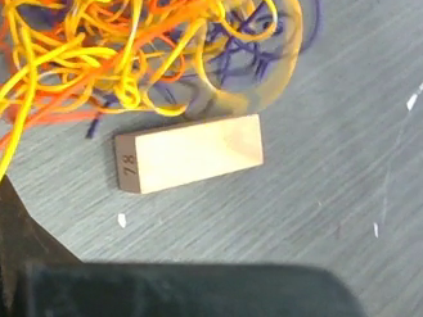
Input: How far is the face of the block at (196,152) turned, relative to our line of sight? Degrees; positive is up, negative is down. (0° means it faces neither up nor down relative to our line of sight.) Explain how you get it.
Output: Normal (right, down, forward): x=0.73, y=0.06, z=-0.68
Result: -4
